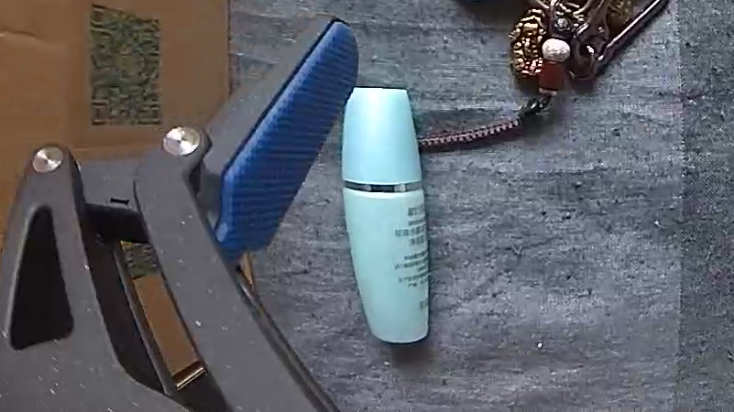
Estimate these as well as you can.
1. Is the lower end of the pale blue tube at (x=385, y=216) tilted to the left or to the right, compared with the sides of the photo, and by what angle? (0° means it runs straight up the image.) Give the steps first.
Ends: lower (x=402, y=342); upper (x=377, y=88)
Result: to the right by 6°
